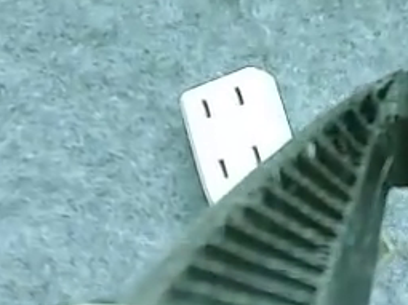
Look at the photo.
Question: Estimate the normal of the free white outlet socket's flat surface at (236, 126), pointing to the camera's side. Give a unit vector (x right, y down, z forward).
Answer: [-0.20, -0.07, -0.98]

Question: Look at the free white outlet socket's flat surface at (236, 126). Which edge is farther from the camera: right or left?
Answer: left

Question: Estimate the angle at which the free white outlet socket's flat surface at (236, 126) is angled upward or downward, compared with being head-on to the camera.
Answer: up by 6°

